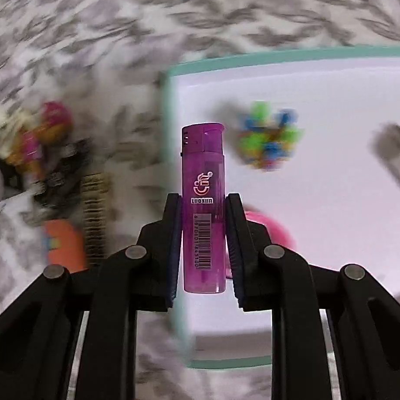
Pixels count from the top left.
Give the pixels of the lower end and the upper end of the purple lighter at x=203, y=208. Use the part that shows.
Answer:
x=206, y=293 and x=200, y=123
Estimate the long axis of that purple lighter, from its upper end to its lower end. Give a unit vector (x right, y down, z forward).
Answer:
(0.04, 1.00, -0.02)
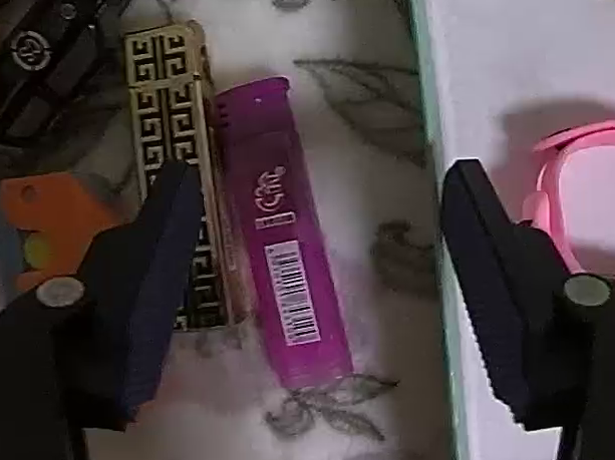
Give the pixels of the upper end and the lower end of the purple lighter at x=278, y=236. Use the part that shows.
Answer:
x=249, y=81 and x=310, y=390
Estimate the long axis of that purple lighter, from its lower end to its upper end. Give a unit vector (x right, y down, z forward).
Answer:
(-0.19, -0.98, -0.01)
